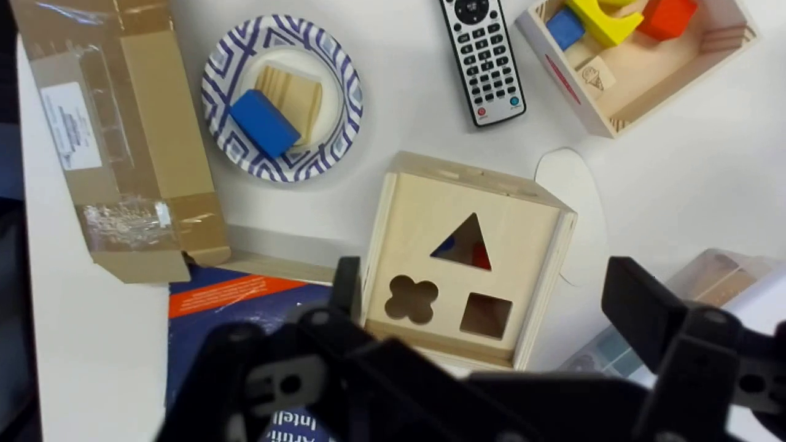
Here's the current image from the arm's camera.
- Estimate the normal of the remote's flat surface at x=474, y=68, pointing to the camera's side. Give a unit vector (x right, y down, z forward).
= [-0.09, 0.23, -0.97]
